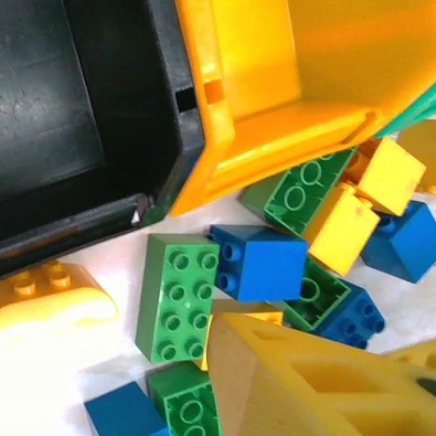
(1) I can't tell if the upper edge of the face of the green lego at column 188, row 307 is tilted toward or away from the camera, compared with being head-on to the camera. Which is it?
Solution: Toward
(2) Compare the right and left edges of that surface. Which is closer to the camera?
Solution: The left edge
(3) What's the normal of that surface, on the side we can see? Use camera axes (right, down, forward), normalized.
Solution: [0.58, 0.27, -0.77]
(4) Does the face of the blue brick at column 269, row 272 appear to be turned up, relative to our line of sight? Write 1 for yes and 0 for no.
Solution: 0
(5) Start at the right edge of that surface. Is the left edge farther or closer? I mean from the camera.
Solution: Closer
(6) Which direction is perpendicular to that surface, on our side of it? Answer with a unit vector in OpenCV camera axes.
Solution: [0.56, 0.25, -0.79]
